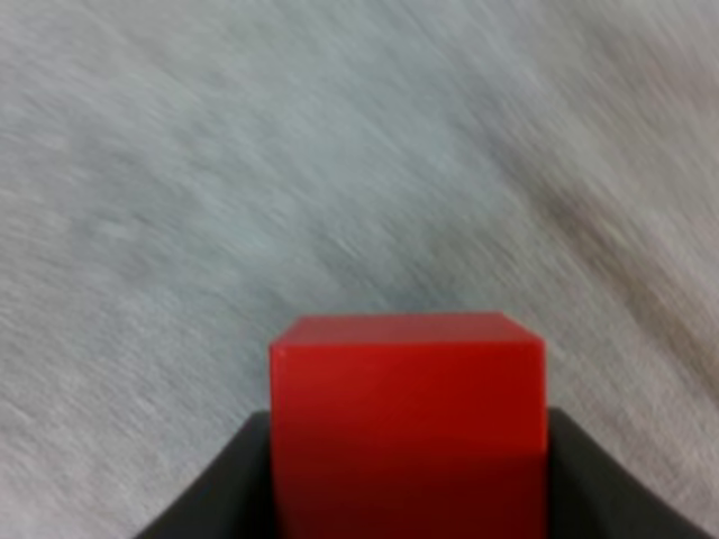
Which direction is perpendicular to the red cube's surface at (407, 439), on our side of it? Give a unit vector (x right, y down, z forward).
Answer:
x=0.02, y=-0.03, z=-1.00
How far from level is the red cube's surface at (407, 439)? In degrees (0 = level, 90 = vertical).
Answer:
5 degrees
